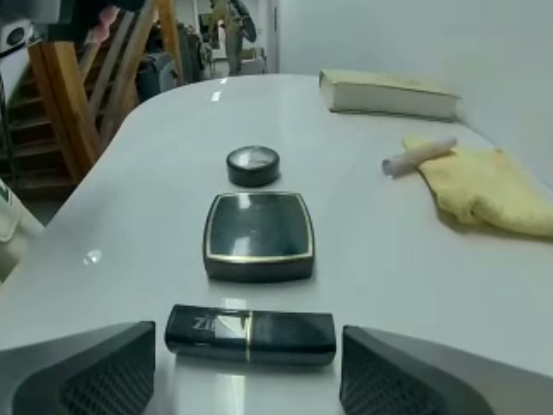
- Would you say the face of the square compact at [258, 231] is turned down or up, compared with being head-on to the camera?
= up
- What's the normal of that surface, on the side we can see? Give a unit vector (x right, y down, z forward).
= x=0.01, y=-0.78, z=-0.63
